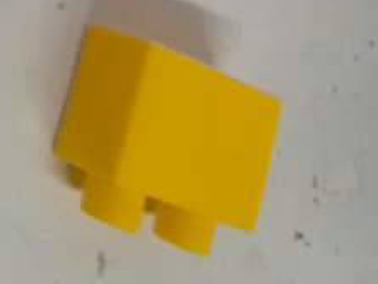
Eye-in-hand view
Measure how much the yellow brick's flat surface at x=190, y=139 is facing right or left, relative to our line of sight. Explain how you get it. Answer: Normal (right, down, forward): x=0.68, y=0.26, z=-0.69
Result: right by 44 degrees
